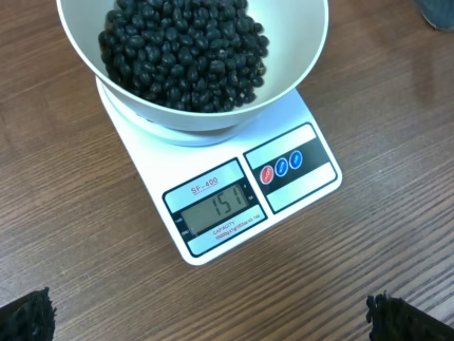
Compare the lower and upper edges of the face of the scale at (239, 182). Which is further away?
Upper.
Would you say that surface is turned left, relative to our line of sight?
No.
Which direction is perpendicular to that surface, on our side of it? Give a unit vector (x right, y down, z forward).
x=0.21, y=-0.17, z=-0.96
